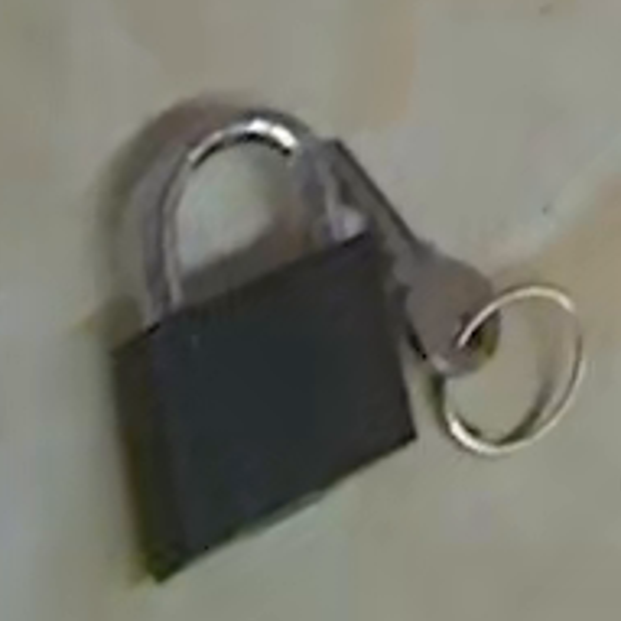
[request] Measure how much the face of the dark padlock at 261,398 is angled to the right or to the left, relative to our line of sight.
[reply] Right by 24°
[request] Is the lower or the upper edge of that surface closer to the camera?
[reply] Lower
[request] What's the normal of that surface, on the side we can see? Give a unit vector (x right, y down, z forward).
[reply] (0.40, -0.24, -0.88)
